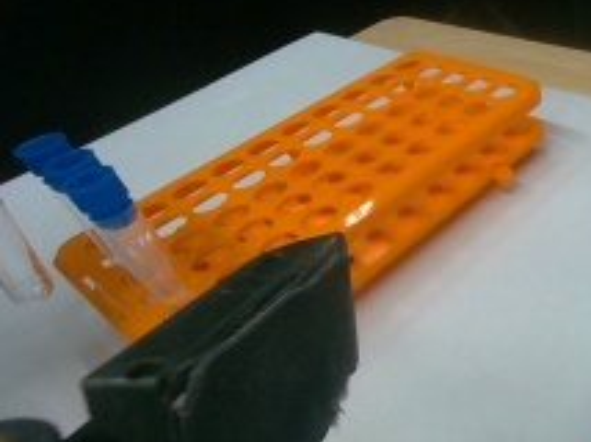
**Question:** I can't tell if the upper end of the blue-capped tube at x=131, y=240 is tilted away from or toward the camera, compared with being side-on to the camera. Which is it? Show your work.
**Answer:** Ends: upper x=81, y=171; lower x=177, y=305
Axis, lower to upper (right, down, forward): [-0.28, -0.73, -0.63]
Result: toward

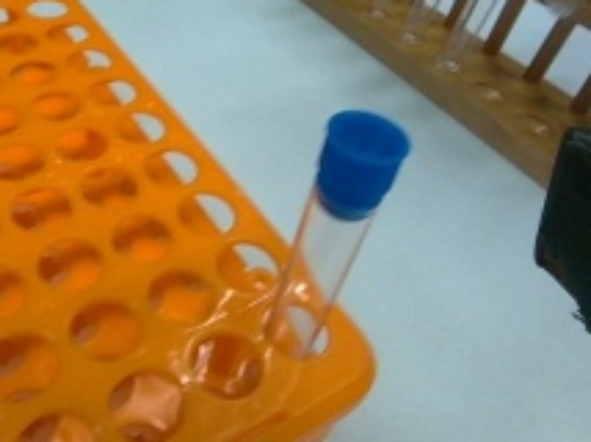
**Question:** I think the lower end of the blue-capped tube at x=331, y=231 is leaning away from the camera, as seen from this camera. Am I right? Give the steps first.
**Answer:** Ends: lower x=281, y=349; upper x=379, y=115
Axis, upper to lower (right, down, forward): [-0.24, 0.66, 0.71]
Result: yes

